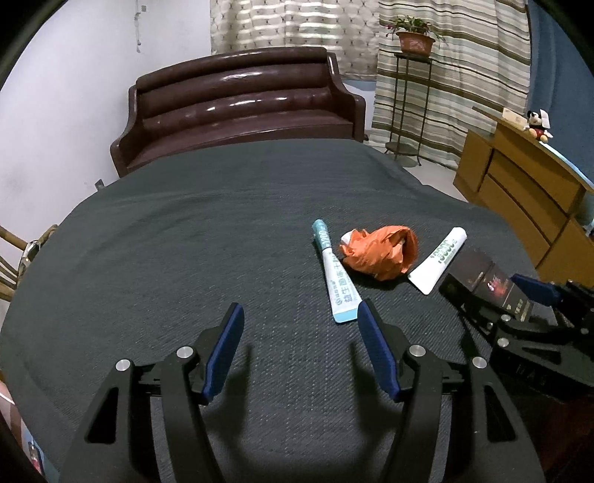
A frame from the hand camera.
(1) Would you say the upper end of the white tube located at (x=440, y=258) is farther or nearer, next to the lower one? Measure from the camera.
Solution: farther
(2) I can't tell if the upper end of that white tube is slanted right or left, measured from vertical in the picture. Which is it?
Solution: right
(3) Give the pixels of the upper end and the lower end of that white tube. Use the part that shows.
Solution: (x=462, y=228) and (x=416, y=287)
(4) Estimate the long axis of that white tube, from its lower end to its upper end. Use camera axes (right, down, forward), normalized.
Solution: (0.79, -0.51, 0.33)
